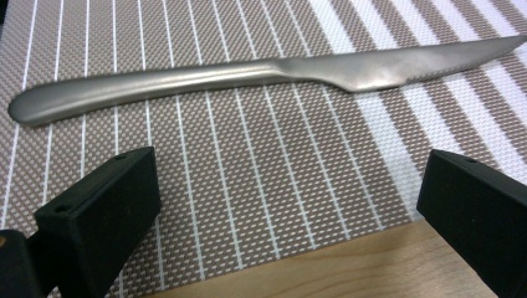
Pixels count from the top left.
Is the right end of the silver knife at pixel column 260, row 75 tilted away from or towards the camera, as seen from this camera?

away

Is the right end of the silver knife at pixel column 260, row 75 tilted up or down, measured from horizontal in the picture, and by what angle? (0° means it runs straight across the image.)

5° up

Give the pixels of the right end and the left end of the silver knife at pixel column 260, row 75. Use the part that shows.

column 524, row 53 and column 3, row 97

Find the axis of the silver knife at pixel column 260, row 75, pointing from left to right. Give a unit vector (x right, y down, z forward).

x=0.99, y=-0.11, z=0.09

